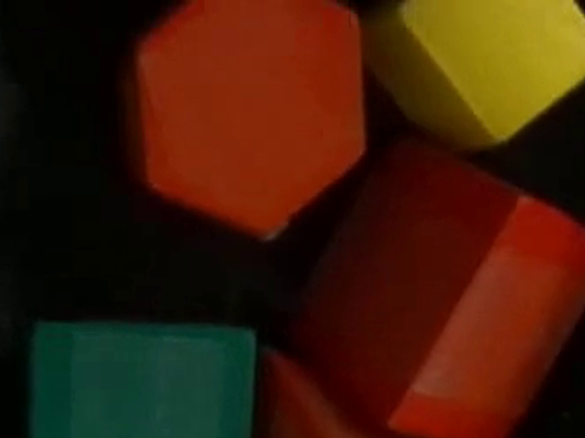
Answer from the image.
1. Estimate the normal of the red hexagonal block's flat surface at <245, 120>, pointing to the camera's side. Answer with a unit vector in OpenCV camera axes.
x=0.24, y=0.10, z=-0.97
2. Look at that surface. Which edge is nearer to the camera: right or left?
The left edge
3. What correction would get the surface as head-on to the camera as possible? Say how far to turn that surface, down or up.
Turn it up by 2°
